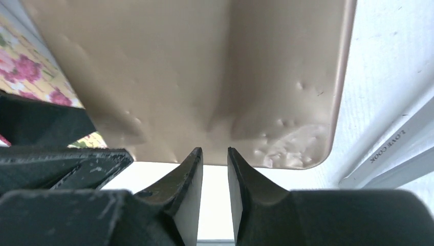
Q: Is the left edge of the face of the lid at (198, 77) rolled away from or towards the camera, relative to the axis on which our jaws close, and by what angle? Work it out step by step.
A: Normal (right, down, forward): x=-0.25, y=0.55, z=-0.80
Line between the fingertips: x=1.00, y=0.00, z=-0.01
Result: away from the camera by 14 degrees
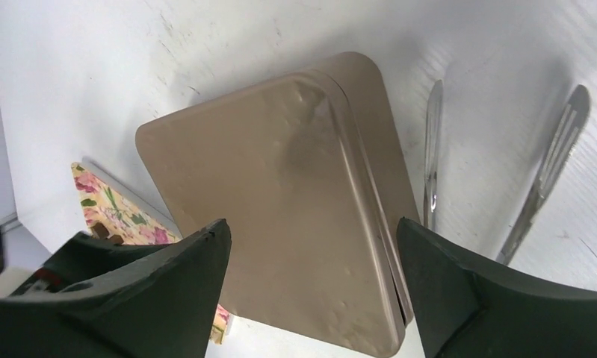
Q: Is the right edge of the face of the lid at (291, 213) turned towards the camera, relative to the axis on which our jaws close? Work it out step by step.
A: Normal (right, down, forward): x=-0.53, y=0.43, z=-0.73
Line between the fingertips: x=1.00, y=0.00, z=-0.06
Result: yep
